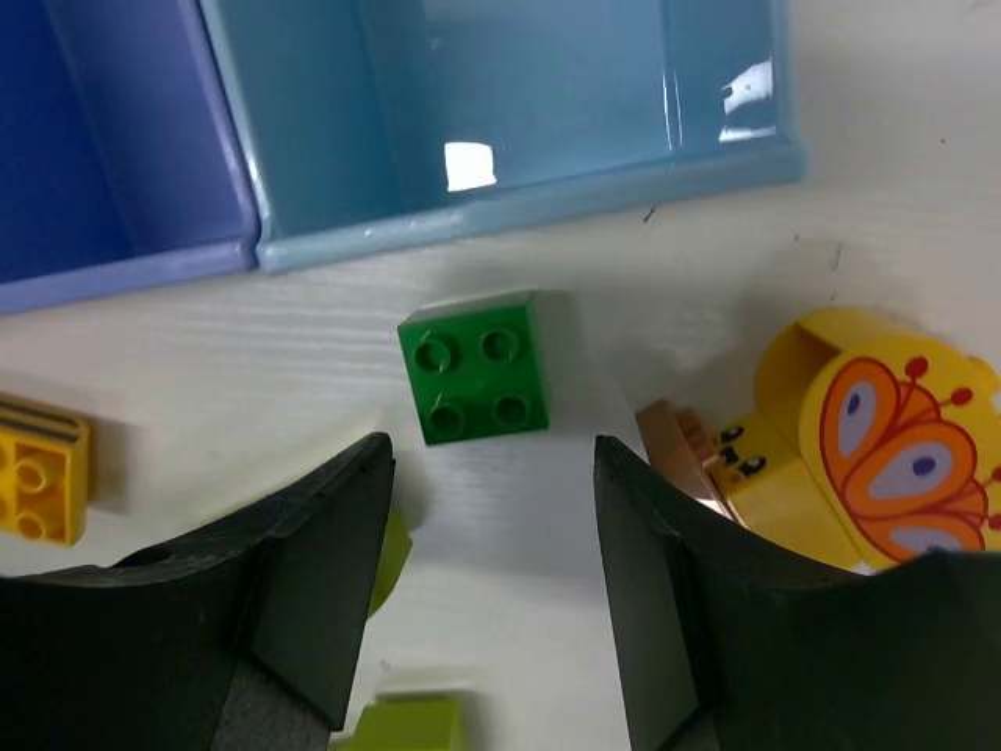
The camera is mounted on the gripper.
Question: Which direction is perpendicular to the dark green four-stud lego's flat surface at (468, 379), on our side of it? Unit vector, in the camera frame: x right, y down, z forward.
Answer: (-0.08, 0.25, -0.96)

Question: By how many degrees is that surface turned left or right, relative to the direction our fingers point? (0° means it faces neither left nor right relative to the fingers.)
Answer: Left by 4°

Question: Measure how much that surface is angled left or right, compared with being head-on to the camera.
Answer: Left by 8°

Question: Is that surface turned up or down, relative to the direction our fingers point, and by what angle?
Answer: Up by 36°

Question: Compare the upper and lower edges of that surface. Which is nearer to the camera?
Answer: The upper edge

